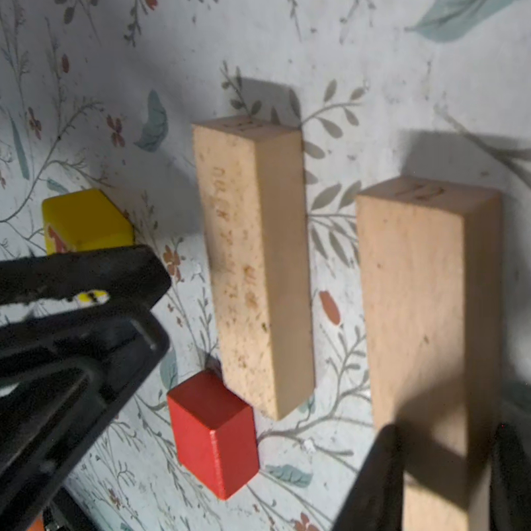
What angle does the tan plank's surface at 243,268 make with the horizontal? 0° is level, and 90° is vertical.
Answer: 1°
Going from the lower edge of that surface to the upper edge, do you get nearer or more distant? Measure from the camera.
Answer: nearer
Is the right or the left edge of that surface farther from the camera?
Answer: the left edge
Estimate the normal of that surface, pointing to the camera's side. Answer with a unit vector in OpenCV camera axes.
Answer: [-0.78, 0.35, -0.52]
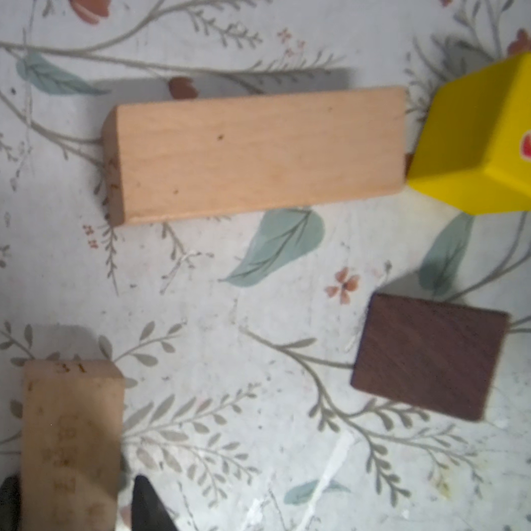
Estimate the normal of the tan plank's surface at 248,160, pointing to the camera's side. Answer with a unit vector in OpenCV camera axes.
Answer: [0.60, 0.04, -0.80]
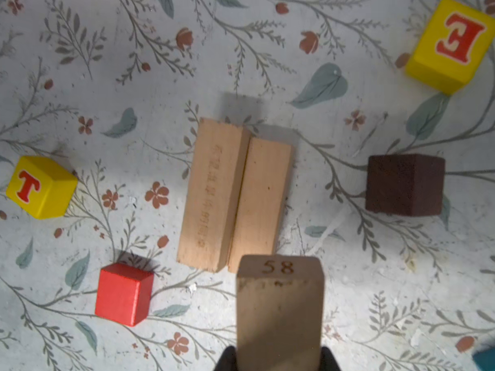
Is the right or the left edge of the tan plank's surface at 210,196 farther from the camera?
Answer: the left edge
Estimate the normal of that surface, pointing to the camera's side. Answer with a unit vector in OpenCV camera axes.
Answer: [-0.29, 0.02, -0.96]
